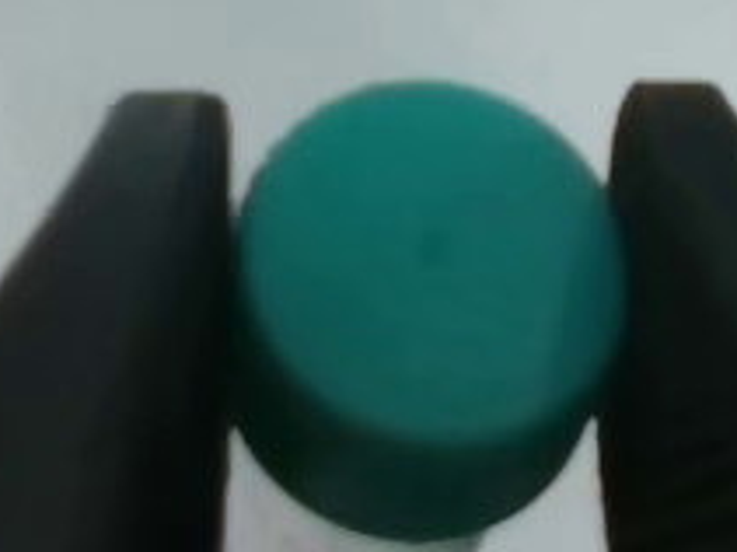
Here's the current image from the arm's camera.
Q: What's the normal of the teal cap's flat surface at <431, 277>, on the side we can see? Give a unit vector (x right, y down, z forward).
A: x=0.07, y=-0.56, z=-0.83
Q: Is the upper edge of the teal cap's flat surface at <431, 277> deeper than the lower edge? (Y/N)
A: Y
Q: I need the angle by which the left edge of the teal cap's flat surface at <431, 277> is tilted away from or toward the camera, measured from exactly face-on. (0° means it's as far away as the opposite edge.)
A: 6° toward
